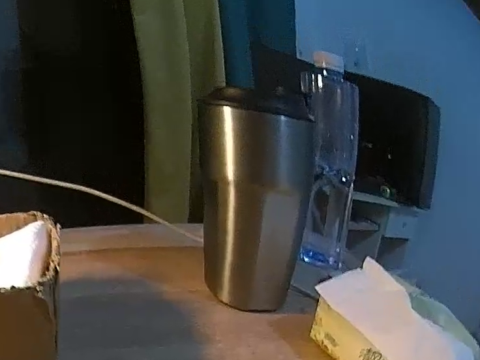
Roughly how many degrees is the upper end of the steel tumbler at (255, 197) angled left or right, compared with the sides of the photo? 1 degree right
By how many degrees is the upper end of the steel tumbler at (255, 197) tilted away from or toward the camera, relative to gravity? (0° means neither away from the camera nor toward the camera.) 3 degrees toward
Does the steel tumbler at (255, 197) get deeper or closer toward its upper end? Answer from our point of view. closer
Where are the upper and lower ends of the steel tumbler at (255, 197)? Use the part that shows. (250, 83) and (247, 311)
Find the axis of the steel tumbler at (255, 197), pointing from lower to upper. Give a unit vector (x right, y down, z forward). x=0.05, y=-0.97, z=-0.22
